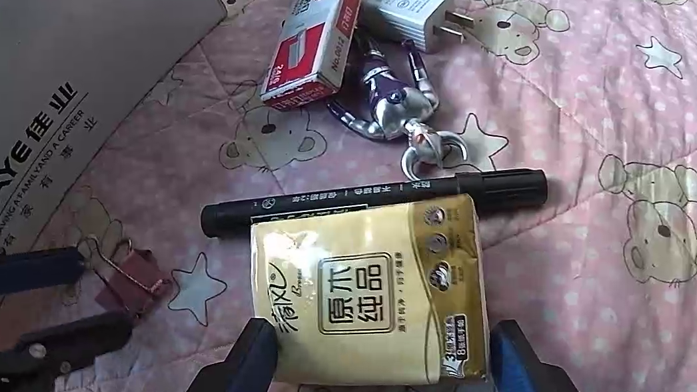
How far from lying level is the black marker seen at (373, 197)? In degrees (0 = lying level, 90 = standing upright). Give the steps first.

Ends: left (199, 215); right (548, 181)
Axis, right to left (right, down, forward): [-0.98, 0.10, 0.17]
Up: [-0.21, -0.44, -0.88]
Result: 1°

